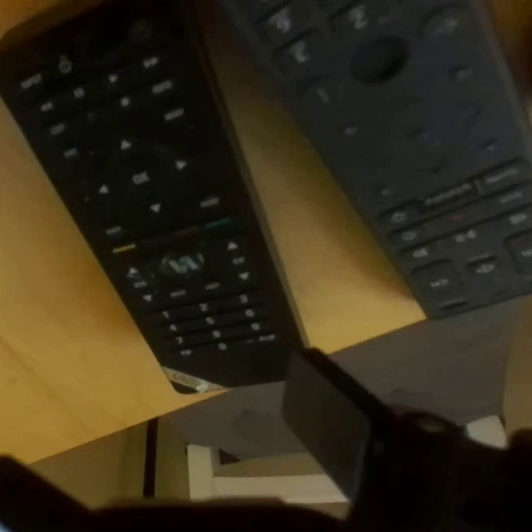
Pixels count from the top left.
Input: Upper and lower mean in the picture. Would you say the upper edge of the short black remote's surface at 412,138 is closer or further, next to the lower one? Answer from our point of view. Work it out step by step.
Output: Normal (right, down, forward): [0.06, 0.72, -0.69]
Result: closer
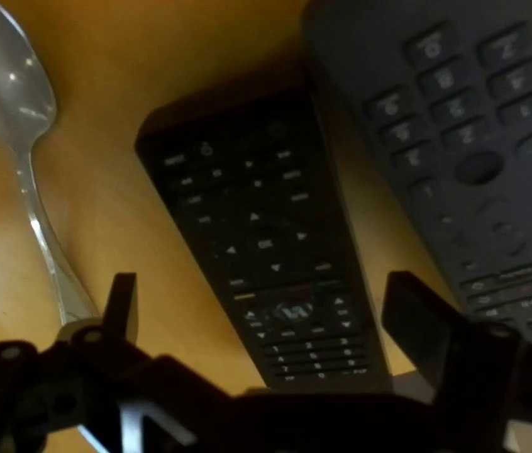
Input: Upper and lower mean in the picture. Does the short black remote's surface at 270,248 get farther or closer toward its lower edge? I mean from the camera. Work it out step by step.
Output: Normal (right, down, forward): [-0.03, 0.66, -0.75]
Result: farther
